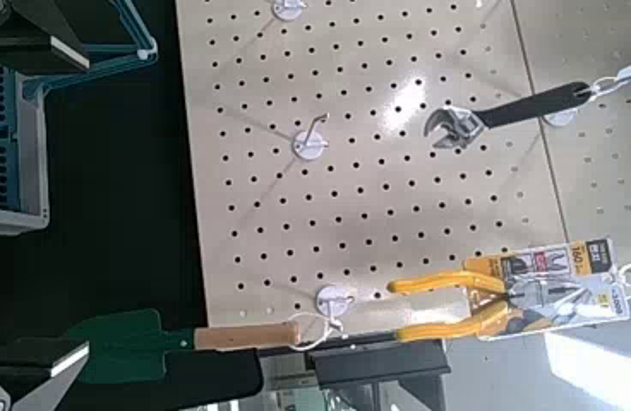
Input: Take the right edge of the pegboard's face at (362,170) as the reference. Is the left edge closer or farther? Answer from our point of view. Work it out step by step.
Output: Normal (right, down, forward): x=0.08, y=-0.13, z=-0.99
Result: Closer.
